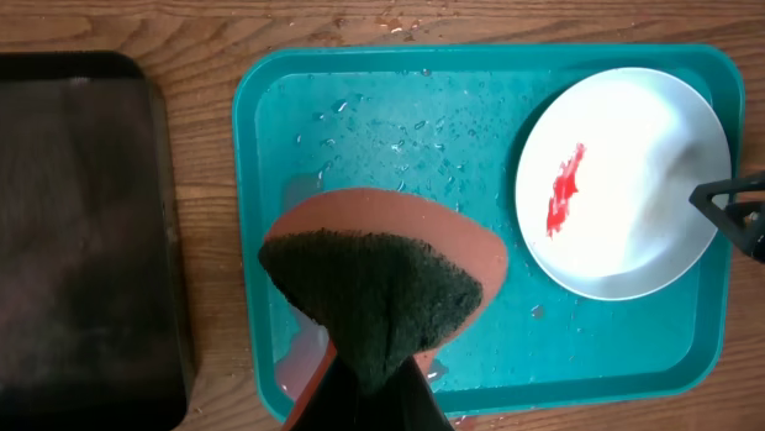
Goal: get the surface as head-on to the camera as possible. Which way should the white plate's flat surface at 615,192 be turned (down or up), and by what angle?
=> Turn it up by 6 degrees
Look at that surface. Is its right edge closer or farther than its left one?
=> Farther
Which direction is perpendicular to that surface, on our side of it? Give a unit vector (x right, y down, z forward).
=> (0.12, 0.12, -0.98)
